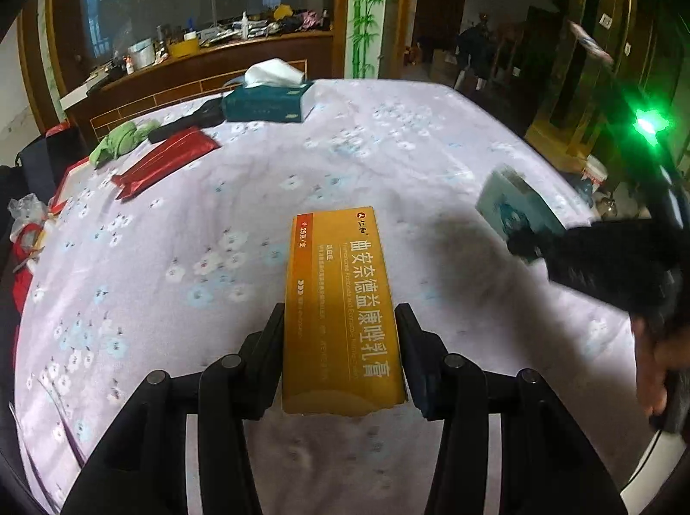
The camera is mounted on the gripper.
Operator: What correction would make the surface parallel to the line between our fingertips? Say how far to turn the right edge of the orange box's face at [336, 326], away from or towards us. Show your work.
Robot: Normal (right, down, forward): x=-0.06, y=-0.61, z=-0.79
Line between the fingertips: x=1.00, y=0.01, z=0.02
Result: Turn it 4 degrees away from us.
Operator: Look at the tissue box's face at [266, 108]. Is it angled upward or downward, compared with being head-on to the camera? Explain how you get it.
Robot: Normal (right, down, forward): x=-0.17, y=0.75, z=-0.64
Result: Downward.
